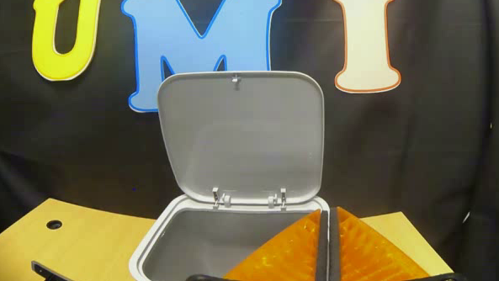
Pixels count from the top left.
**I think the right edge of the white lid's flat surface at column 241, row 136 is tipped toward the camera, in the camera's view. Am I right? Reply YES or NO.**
YES

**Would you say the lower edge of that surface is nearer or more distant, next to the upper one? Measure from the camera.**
More distant.

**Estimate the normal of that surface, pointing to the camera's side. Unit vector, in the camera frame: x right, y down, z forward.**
x=-0.14, y=0.49, z=-0.86

